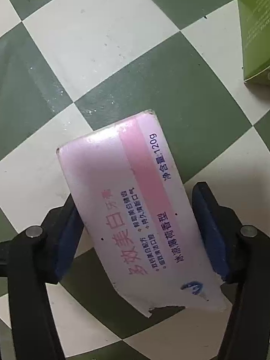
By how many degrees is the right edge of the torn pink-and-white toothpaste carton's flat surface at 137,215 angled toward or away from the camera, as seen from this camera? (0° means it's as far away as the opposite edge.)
0°
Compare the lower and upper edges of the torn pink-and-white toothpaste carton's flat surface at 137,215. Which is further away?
lower
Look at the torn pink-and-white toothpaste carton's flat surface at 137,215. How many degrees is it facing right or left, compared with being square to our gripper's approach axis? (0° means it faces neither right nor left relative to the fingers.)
0°
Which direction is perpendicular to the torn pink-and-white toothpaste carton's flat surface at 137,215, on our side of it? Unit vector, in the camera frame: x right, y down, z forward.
x=-0.01, y=0.13, z=-0.99
